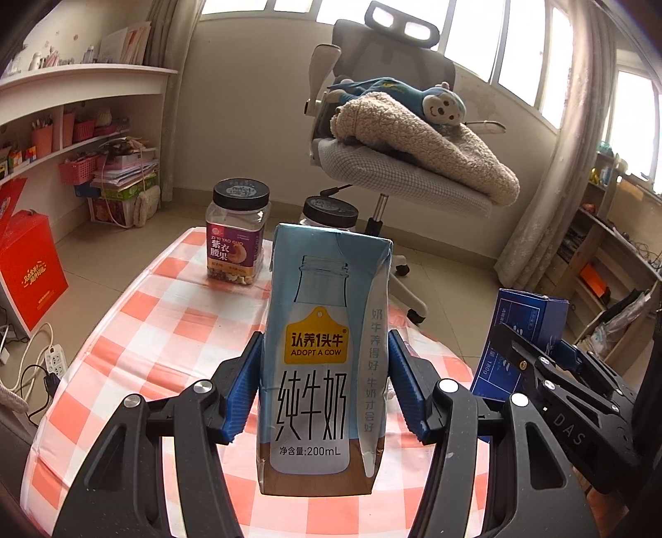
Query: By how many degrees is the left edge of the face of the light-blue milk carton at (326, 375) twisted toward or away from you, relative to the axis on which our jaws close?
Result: 13 degrees toward me
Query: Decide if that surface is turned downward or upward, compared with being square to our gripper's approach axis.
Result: upward
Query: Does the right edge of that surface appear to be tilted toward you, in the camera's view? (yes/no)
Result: no
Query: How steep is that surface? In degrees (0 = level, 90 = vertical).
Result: 41 degrees
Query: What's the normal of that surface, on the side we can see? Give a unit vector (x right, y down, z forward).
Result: x=0.25, y=-0.24, z=-0.94
